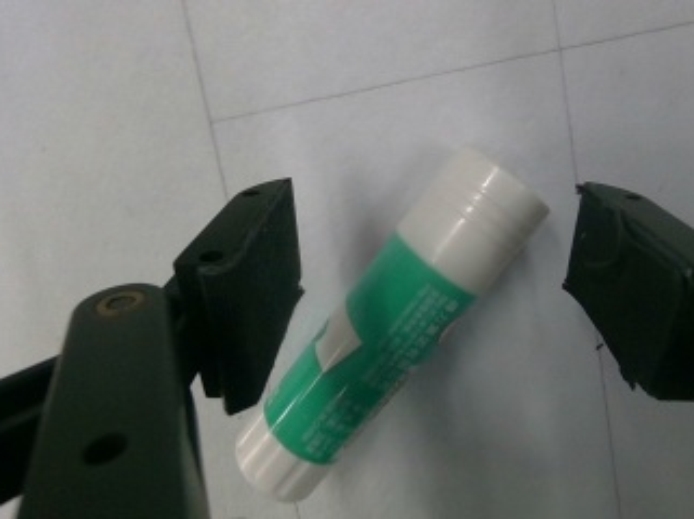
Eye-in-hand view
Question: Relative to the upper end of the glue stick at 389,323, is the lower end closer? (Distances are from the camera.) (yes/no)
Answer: no

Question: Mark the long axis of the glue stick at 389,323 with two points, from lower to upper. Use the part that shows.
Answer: 251,483 and 514,177

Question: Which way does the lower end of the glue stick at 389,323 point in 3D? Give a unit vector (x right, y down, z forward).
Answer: x=-0.61, y=0.76, z=0.23

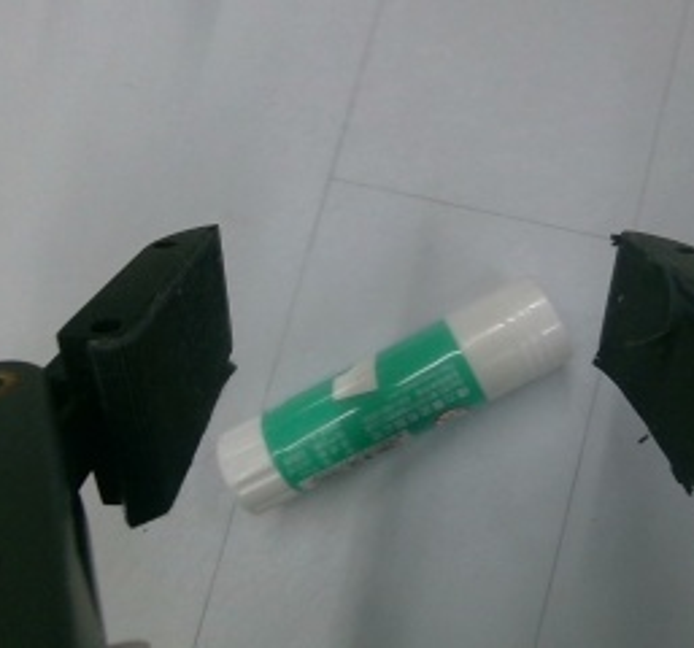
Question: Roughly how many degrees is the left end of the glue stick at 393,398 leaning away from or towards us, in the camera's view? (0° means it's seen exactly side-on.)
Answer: away by 5°

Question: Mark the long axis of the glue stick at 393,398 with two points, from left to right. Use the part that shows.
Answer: 225,479 and 558,317

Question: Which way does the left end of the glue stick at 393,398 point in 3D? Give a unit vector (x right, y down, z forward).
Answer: x=-0.89, y=0.44, z=0.10

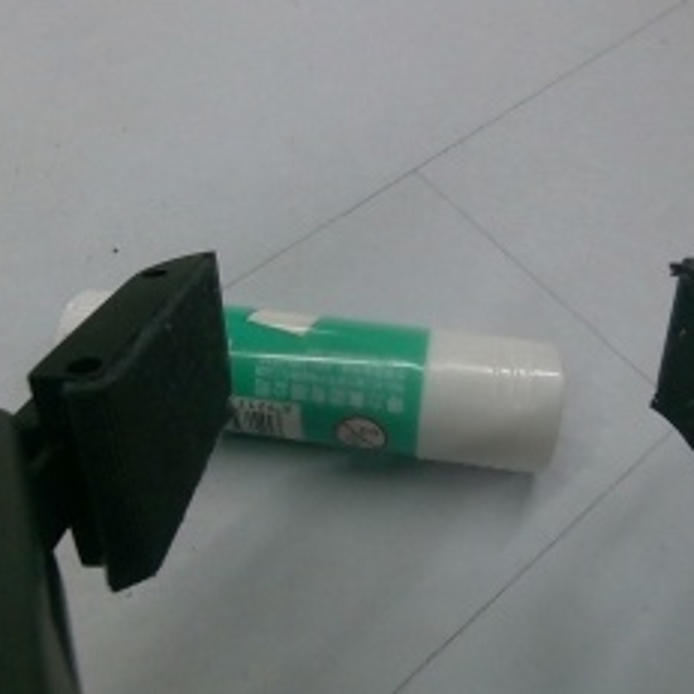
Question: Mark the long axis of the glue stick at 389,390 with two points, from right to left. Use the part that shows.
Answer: 561,412 and 216,368

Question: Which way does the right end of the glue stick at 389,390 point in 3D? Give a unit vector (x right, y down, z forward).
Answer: x=0.99, y=0.13, z=-0.09

